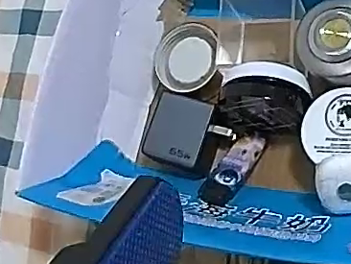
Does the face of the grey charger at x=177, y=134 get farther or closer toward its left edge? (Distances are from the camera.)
Farther

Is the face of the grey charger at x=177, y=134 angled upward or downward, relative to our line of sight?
Up

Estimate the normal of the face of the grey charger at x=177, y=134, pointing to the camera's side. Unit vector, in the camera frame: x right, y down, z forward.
x=-0.40, y=-0.30, z=-0.87

